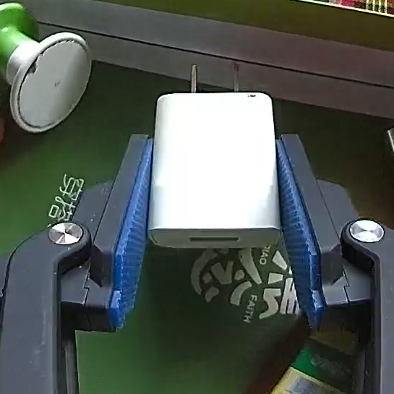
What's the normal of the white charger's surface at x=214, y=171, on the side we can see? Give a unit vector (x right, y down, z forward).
x=-0.06, y=-0.29, z=-0.96
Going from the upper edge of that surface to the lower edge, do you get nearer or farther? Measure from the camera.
nearer
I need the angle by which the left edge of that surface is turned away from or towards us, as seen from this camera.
away by 1°
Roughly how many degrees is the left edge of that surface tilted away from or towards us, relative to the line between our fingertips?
away by 2°
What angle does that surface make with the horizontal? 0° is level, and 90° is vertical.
1°
